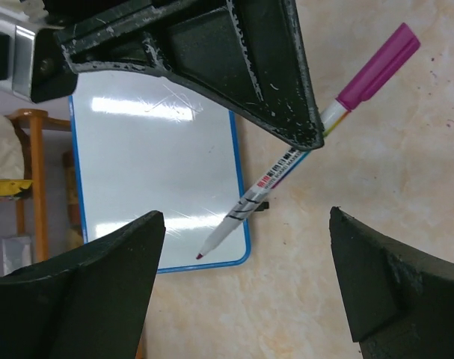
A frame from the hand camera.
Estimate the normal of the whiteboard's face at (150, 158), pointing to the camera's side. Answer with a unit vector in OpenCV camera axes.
(-0.12, -0.02, -0.99)

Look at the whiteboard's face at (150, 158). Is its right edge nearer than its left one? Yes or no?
yes

